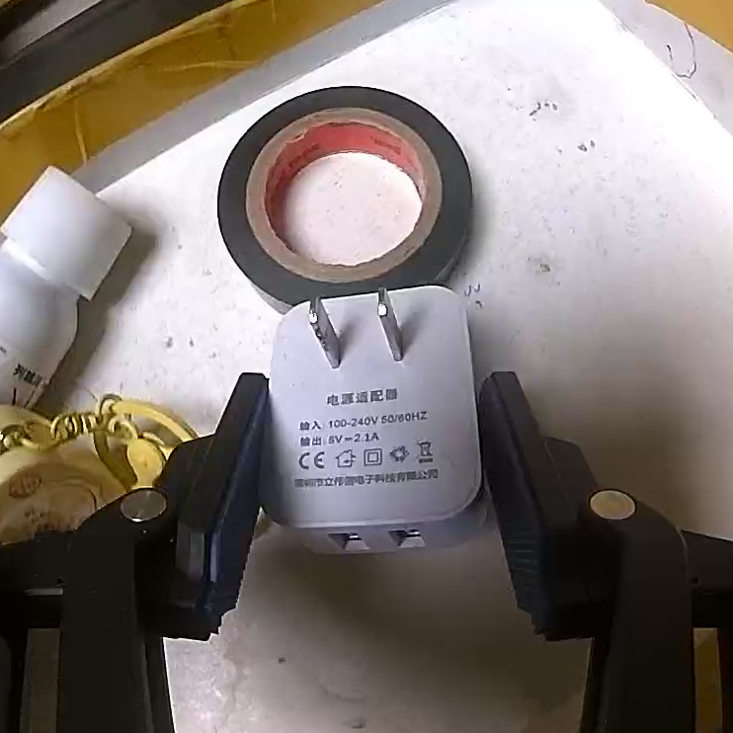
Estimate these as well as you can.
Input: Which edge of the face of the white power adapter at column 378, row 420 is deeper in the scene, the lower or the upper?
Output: the upper edge
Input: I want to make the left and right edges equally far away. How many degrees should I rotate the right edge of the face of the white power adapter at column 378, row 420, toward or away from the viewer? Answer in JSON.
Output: {"turn": "away", "degrees": 8}
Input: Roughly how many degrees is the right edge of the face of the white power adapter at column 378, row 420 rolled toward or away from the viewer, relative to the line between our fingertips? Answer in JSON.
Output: {"direction": "toward", "degrees": 8}
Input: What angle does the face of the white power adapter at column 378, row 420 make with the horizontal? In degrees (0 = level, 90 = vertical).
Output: 12 degrees
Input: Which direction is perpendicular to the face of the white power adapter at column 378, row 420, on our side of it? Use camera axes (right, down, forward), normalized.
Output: x=-0.15, y=-0.38, z=-0.91
